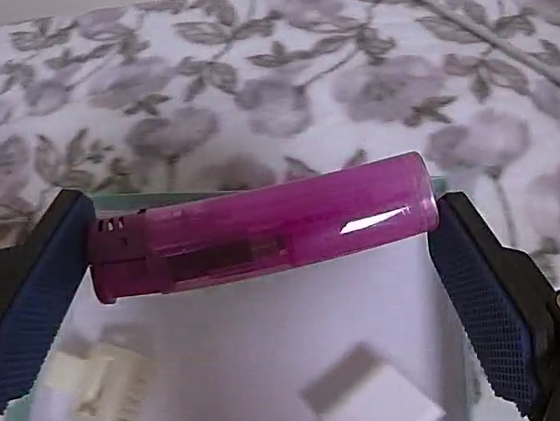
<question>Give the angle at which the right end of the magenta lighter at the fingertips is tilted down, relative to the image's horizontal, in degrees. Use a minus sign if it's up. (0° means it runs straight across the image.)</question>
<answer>-13</answer>
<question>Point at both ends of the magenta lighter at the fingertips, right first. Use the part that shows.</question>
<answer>[432, 186] and [88, 266]</answer>
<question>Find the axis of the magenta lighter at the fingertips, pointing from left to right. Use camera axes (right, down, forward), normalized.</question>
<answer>[0.97, -0.24, 0.01]</answer>
